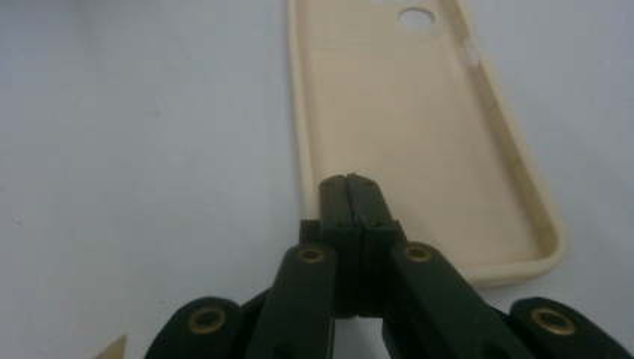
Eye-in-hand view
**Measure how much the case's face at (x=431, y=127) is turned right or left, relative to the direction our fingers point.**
Left by 3 degrees.

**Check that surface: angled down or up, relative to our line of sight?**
Up.

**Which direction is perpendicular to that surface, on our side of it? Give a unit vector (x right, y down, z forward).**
x=-0.03, y=-0.42, z=-0.91

